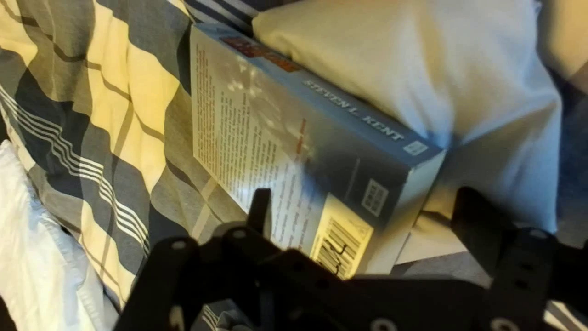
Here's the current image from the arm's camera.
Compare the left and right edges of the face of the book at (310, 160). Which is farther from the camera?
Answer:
Left.
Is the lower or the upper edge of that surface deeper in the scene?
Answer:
Lower.
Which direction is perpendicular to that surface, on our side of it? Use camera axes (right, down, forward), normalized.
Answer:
[-0.74, 0.21, -0.64]
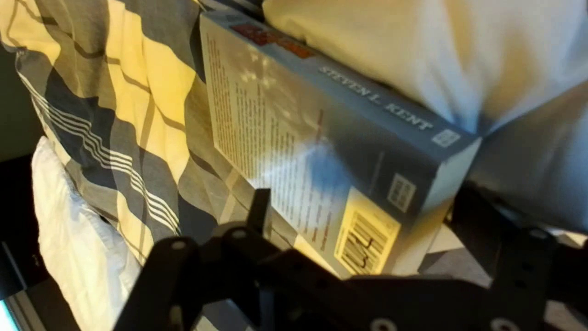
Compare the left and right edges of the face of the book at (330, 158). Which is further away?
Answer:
Left.
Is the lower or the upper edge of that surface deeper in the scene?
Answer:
Lower.
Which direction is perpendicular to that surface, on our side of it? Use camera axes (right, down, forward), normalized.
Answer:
[-0.78, 0.32, -0.54]
